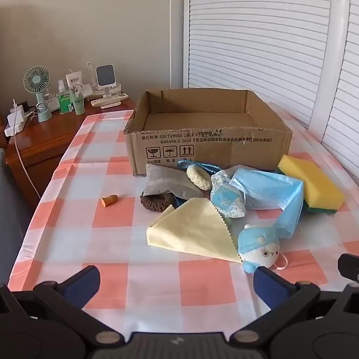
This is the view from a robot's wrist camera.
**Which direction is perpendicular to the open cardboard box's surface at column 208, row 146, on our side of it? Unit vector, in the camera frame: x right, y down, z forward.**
x=0.04, y=0.60, z=-0.80

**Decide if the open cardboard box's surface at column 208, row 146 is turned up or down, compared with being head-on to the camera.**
down

